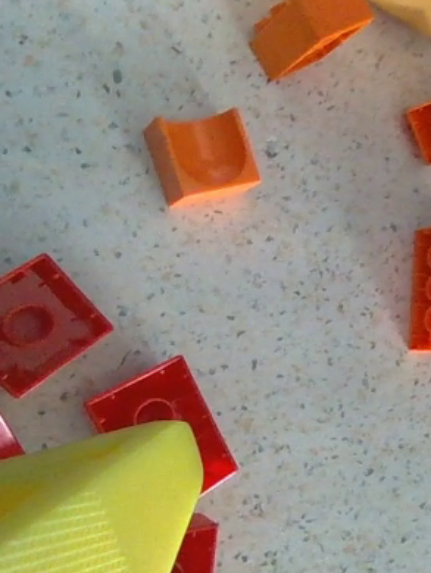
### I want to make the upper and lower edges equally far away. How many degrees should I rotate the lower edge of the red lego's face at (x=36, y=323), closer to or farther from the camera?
Turn it farther from the camera by 2 degrees.

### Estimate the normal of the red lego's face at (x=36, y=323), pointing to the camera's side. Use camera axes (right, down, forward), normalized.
(0.25, -0.09, -0.97)

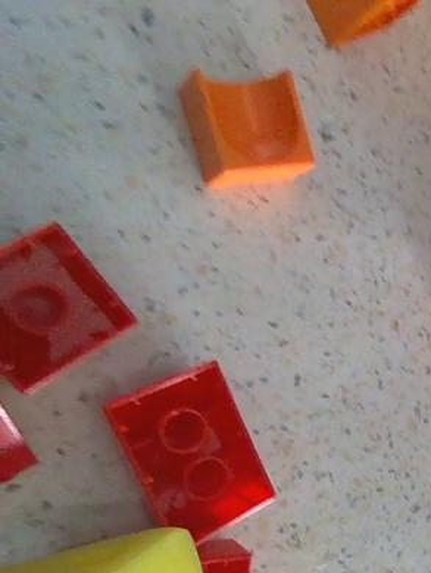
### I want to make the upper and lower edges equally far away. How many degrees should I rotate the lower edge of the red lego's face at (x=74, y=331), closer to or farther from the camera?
Turn it farther from the camera by 3 degrees.

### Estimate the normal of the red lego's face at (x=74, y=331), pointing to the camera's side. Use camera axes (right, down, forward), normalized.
(0.27, -0.12, -0.95)

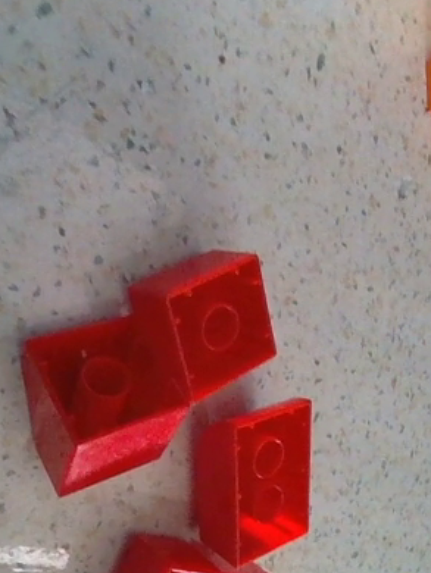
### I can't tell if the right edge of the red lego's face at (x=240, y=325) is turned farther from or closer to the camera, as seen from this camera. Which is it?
Farther from the camera.

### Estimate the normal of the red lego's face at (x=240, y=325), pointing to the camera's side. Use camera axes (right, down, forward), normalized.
(0.57, 0.08, -0.82)

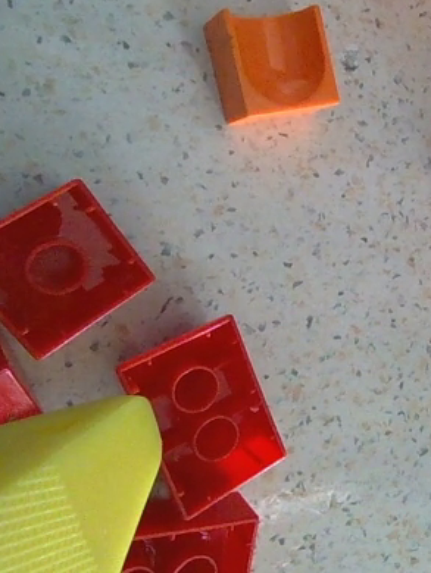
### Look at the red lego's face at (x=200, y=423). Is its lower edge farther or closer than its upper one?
Farther.

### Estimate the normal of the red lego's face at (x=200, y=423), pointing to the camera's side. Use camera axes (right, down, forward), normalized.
(0.23, 0.15, -0.96)

